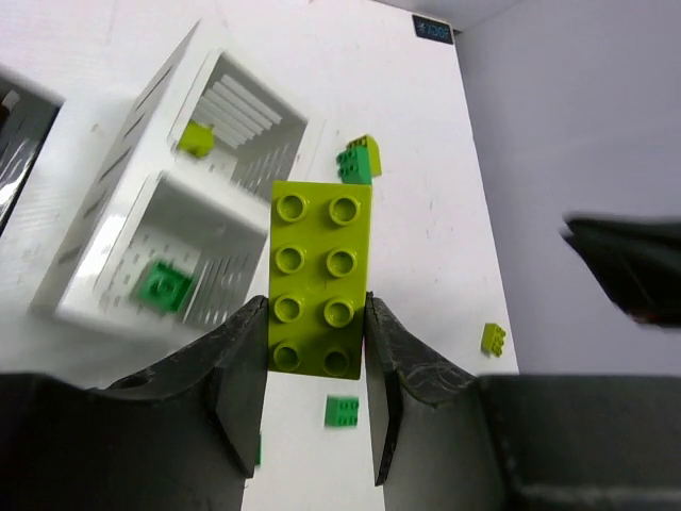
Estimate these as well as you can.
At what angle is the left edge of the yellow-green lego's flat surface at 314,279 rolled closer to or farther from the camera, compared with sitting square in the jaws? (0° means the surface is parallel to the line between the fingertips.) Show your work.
Normal (right, down, forward): (-0.08, 0.08, -0.99)
Line between the fingertips: (1.00, 0.00, 0.01)
Result: 5° farther from the camera

